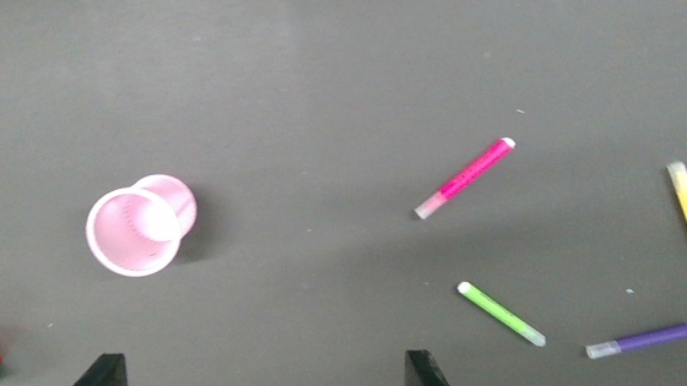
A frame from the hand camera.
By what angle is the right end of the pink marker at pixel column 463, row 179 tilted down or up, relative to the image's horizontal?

Up by 39 degrees

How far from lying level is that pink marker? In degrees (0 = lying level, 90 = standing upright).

1 degree

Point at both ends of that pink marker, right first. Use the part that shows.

column 511, row 139 and column 417, row 217

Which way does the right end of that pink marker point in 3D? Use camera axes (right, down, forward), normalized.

(0.76, -0.65, -0.05)

